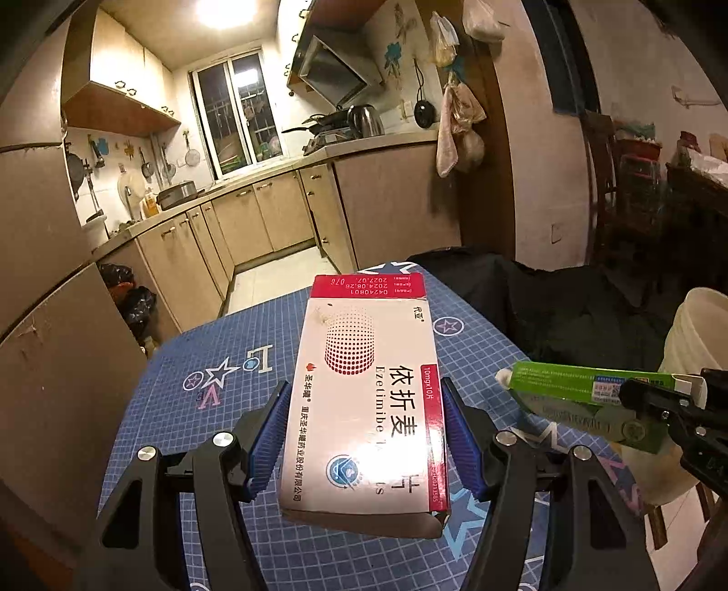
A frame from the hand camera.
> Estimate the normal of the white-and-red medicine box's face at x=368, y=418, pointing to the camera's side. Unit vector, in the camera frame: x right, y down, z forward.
(-0.04, -0.69, -0.72)
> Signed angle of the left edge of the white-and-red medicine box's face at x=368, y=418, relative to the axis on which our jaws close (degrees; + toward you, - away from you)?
-3
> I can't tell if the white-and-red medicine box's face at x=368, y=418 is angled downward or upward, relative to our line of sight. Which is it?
up
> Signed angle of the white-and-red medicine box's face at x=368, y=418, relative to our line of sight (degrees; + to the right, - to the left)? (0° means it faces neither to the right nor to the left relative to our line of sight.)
-1
